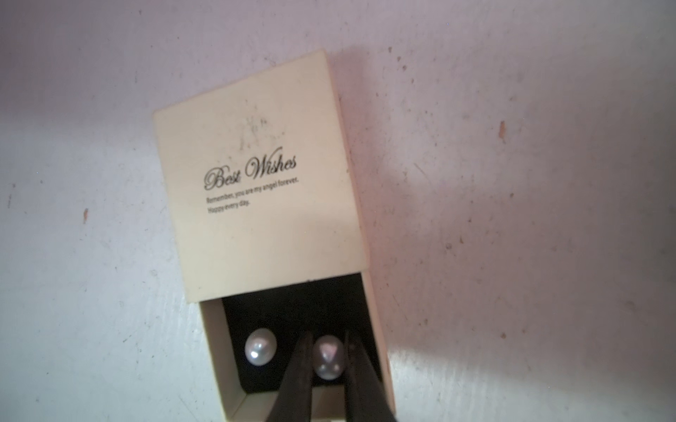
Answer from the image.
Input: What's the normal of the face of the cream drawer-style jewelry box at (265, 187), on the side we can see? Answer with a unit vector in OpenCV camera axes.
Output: x=-0.15, y=-0.01, z=-0.99
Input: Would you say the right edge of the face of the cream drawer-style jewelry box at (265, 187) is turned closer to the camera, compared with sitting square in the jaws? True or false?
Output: True
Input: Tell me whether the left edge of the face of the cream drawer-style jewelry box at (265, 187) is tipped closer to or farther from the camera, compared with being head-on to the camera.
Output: Farther
